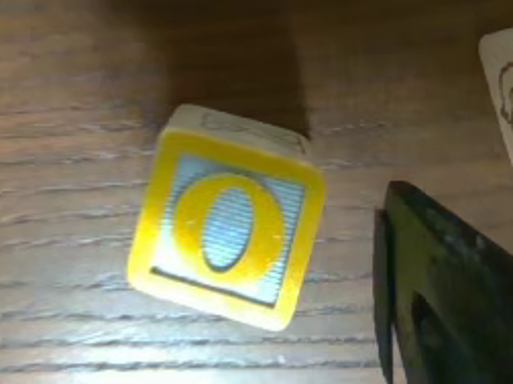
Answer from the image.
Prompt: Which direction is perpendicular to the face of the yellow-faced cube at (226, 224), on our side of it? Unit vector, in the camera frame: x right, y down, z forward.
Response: x=0.00, y=0.29, z=-0.96

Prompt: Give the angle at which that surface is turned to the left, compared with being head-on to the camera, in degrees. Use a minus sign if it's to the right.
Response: 3

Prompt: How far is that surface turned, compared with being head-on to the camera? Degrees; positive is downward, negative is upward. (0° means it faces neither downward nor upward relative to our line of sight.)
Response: 19

